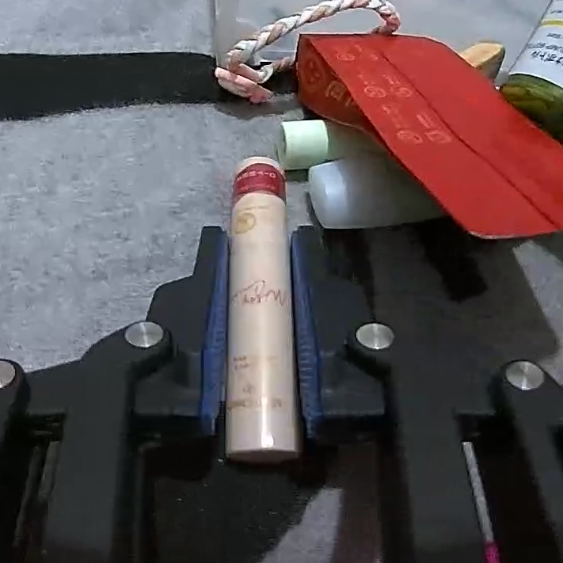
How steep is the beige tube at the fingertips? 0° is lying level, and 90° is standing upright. 5°.
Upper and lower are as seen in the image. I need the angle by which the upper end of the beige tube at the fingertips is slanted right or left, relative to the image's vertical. 0°.
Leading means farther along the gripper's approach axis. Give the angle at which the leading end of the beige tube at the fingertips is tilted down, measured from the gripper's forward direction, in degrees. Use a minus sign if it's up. -20
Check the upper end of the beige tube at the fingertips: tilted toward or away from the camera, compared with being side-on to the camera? Away.
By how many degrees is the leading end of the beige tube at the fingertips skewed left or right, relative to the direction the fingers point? Right by 1°.
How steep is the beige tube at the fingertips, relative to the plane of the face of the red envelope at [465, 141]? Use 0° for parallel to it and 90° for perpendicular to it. 6°.
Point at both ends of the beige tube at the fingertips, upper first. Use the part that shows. [261, 157] and [259, 462]
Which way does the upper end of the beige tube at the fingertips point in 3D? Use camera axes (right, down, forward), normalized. (-0.02, -0.81, 0.58)
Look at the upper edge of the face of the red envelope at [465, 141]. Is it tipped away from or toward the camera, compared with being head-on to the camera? Away.
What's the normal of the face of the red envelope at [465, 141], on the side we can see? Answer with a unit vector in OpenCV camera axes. (0.06, -0.66, -0.75)
